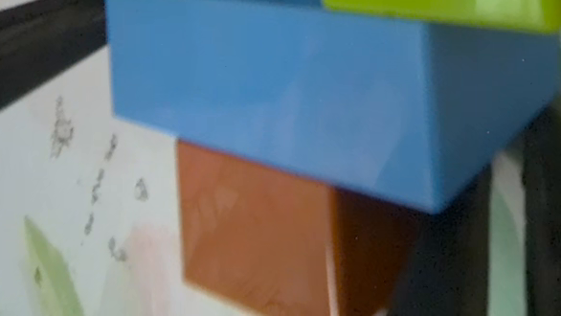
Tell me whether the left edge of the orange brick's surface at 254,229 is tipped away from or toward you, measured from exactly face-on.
away
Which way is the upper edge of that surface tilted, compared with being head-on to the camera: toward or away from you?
toward
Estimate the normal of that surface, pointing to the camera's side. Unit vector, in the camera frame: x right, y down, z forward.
x=-0.73, y=0.38, z=-0.57
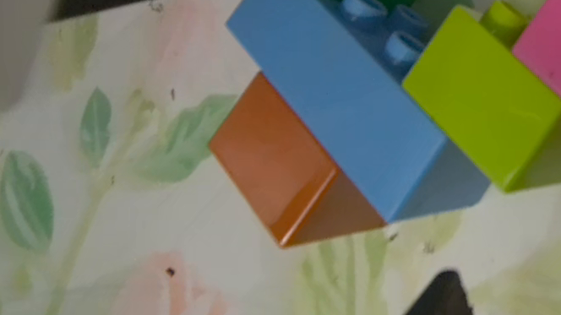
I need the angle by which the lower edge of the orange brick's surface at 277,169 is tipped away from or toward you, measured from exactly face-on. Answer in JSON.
{"direction": "away", "degrees": 4}
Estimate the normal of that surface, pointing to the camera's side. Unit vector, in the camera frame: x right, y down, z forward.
x=-0.67, y=0.03, z=-0.74
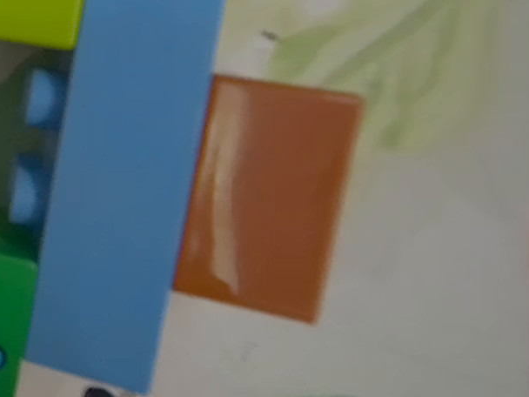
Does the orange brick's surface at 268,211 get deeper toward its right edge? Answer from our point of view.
yep
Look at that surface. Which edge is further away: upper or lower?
the lower edge
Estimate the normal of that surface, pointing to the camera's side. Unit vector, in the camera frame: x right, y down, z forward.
x=0.35, y=0.17, z=-0.92
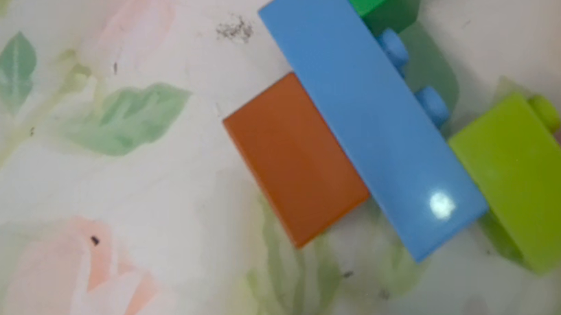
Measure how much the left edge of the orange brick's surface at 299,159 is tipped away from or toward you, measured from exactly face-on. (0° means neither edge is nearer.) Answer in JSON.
{"direction": "away", "degrees": 9}
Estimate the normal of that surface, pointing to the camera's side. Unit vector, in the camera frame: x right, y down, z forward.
x=-0.20, y=-0.02, z=-0.98
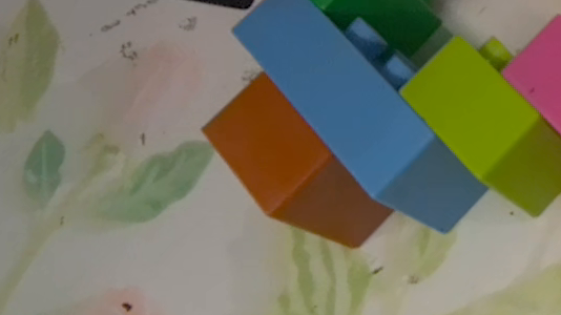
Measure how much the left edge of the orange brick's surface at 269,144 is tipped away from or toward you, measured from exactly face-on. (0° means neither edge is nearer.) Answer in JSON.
{"direction": "away", "degrees": 40}
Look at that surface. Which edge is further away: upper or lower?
the upper edge
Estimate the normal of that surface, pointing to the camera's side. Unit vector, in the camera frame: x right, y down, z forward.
x=-0.61, y=-0.26, z=-0.75
